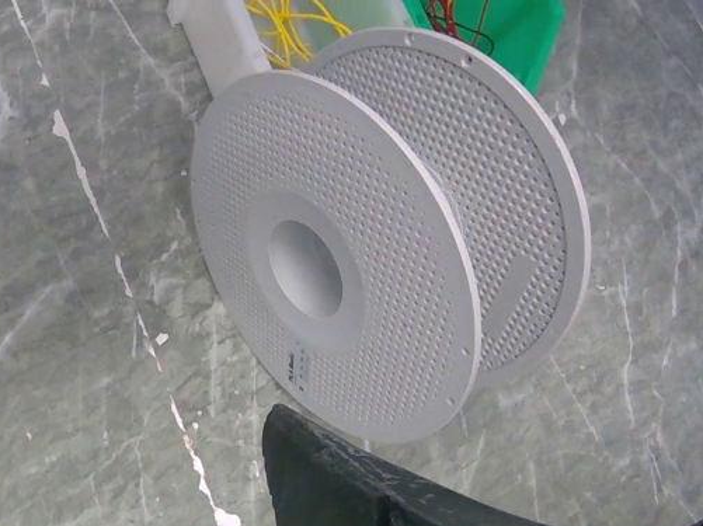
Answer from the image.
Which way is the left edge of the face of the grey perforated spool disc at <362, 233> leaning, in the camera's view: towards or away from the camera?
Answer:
away
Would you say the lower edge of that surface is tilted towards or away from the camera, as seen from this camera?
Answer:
away
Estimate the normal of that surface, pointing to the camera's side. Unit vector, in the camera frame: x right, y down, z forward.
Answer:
[-0.70, 0.40, -0.59]
